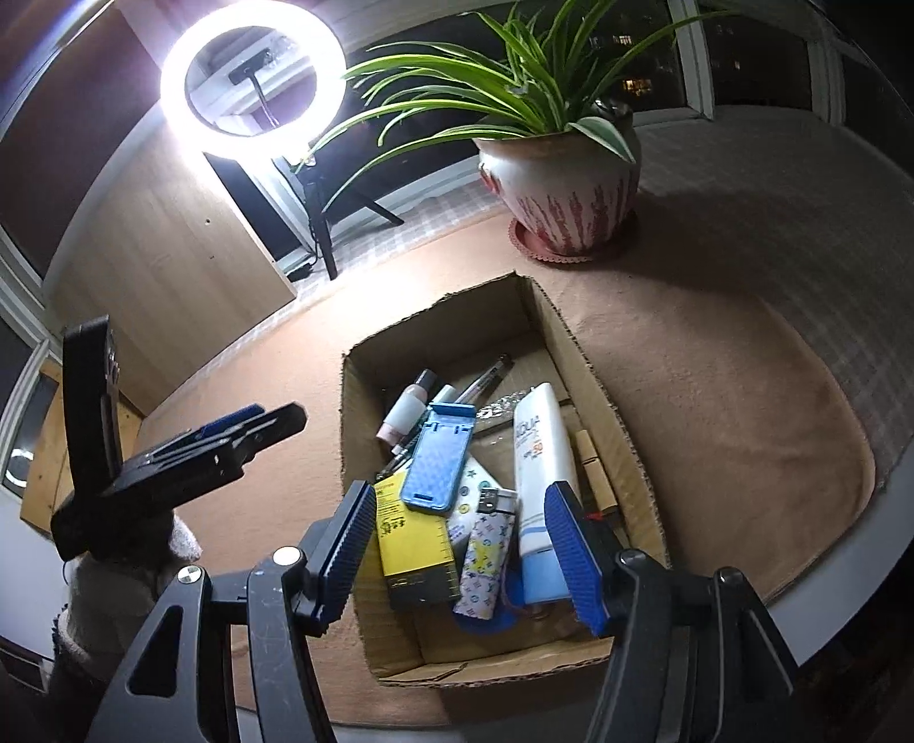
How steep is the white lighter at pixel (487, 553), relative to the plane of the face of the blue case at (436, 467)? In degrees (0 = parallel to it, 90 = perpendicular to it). 10 degrees
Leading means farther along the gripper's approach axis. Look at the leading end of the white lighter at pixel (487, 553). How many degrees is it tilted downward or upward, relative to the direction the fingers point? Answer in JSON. {"direction": "up", "degrees": 53}
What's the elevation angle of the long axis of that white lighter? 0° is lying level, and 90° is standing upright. 5 degrees
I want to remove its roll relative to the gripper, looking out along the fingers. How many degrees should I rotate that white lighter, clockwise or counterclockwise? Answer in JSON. {"turn": "CCW", "degrees": 15}
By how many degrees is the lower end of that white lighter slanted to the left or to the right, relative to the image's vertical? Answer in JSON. {"direction": "left", "degrees": 12}
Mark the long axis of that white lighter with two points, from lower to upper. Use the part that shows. (472, 617) and (499, 488)
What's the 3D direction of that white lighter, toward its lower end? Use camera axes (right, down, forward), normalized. x=-0.21, y=0.88, z=-0.44
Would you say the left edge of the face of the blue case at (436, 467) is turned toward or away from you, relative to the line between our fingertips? away
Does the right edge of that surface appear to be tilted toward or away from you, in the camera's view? toward
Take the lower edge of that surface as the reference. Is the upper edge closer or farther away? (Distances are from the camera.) farther away
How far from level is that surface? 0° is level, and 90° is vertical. 6 degrees
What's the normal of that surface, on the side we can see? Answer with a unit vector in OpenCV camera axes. x=-0.32, y=-0.63, z=-0.71
